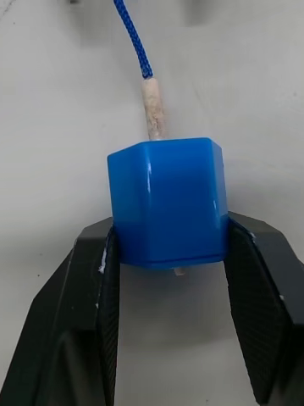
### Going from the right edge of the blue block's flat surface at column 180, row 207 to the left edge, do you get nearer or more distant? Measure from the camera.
Nearer

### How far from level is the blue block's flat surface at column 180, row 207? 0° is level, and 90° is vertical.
5°

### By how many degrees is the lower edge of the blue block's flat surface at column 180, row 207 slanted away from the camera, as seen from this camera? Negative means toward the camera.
-5

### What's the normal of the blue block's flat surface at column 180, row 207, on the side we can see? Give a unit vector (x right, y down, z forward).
x=0.09, y=-0.09, z=-0.99

